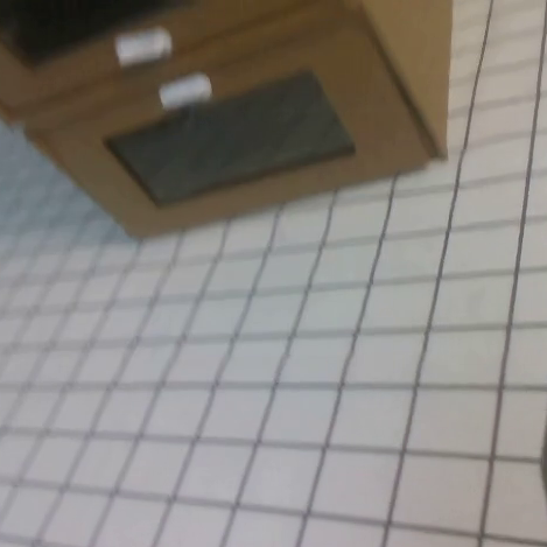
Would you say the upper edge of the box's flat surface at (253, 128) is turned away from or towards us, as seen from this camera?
towards
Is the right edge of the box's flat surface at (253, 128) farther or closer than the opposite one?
closer
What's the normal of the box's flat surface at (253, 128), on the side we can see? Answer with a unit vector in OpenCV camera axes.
[-0.19, 0.81, -0.56]
